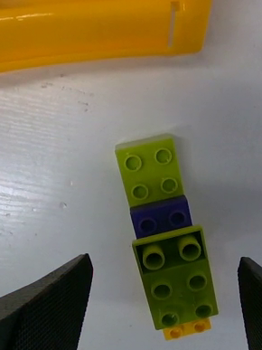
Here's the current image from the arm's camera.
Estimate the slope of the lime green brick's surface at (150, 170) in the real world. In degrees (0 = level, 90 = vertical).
3 degrees
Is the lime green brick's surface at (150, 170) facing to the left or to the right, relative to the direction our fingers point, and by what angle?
right by 8 degrees
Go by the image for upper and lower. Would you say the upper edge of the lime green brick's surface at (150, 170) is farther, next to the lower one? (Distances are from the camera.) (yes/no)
no
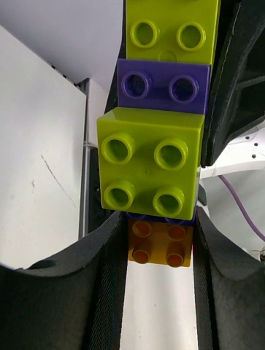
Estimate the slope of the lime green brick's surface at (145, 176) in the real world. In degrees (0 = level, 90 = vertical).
88 degrees
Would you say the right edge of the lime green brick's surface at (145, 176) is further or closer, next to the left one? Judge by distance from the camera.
closer
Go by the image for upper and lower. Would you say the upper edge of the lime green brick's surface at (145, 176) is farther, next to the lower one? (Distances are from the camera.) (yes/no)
no
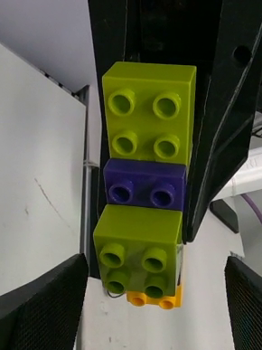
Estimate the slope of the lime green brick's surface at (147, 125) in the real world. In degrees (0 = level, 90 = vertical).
89 degrees
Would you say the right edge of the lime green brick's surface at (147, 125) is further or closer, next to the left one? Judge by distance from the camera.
closer
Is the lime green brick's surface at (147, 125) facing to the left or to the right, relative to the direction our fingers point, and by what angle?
left by 11 degrees
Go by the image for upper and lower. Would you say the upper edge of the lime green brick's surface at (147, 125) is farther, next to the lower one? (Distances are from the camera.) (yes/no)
no
